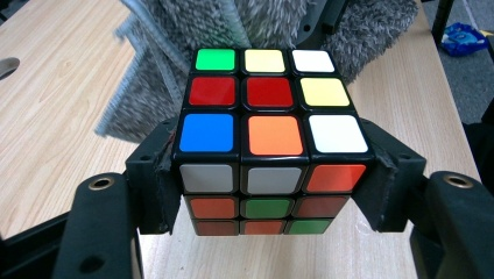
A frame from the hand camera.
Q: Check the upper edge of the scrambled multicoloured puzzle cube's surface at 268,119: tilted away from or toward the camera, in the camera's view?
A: Away
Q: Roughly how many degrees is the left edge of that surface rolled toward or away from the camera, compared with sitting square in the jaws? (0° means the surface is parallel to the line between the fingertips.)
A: 2 degrees toward
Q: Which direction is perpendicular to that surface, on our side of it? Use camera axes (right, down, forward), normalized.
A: (0.04, -0.56, -0.83)
